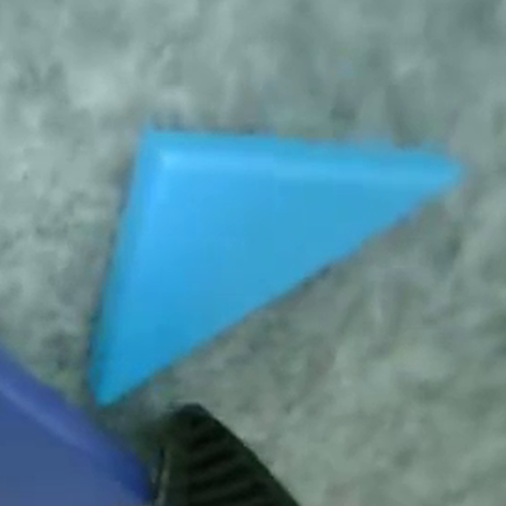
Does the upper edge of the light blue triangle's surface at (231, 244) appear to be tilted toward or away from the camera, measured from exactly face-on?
toward the camera
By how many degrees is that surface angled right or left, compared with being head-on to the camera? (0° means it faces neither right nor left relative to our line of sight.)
18 degrees right
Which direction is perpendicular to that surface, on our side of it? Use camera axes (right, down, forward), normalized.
x=0.29, y=0.44, z=-0.85
